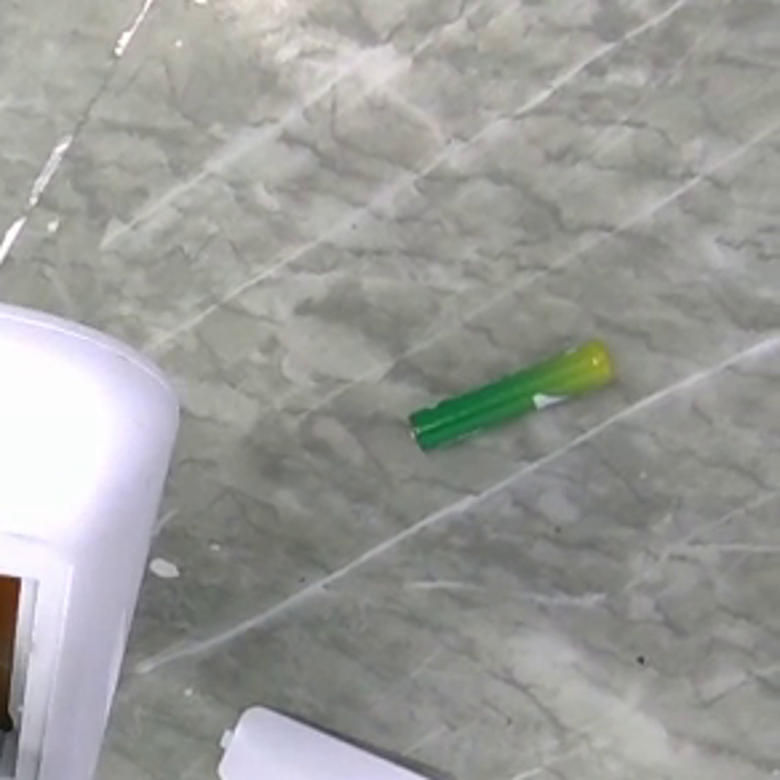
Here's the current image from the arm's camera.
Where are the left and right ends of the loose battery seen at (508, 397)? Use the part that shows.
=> (413, 434) and (611, 357)
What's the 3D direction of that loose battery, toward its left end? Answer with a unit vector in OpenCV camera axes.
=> x=-0.93, y=0.37, z=0.04
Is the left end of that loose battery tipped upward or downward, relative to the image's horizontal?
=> down
